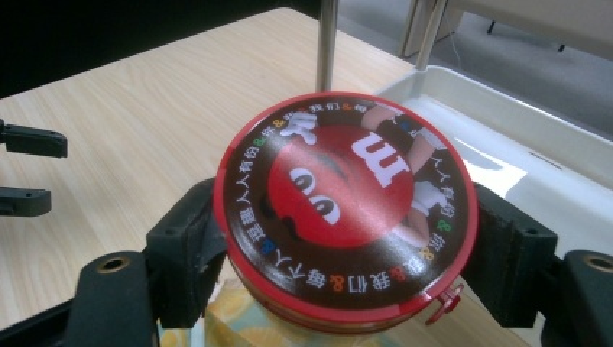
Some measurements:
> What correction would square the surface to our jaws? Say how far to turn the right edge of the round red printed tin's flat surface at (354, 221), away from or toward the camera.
0°
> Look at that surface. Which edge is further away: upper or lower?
upper
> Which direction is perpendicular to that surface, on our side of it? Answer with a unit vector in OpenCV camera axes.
[0.02, -0.51, -0.86]
